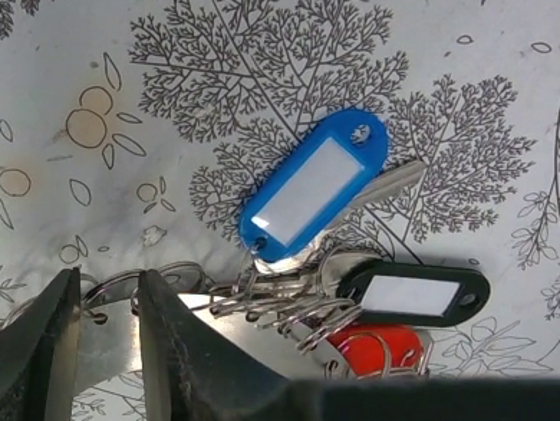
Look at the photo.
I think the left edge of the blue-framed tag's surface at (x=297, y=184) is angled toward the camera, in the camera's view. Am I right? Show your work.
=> Normal (right, down, forward): (0.35, 0.39, -0.85)
Result: Yes
